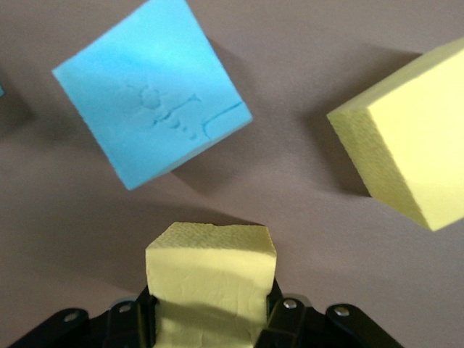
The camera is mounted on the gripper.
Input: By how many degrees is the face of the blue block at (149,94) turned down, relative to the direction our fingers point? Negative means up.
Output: 3
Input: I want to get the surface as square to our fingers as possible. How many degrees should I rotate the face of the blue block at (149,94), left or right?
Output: turn it right by 5°
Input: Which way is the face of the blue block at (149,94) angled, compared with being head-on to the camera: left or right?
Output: left
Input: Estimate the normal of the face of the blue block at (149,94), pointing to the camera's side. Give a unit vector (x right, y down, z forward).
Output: x=-0.08, y=0.16, z=-0.98
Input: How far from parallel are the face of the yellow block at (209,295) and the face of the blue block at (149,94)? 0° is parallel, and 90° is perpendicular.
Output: 8°
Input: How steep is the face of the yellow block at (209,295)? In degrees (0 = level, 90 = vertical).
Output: 8°
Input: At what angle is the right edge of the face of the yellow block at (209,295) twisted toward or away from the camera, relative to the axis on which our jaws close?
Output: toward by 2°
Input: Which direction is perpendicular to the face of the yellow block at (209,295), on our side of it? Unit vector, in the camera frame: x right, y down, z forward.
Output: x=-0.03, y=0.04, z=-1.00
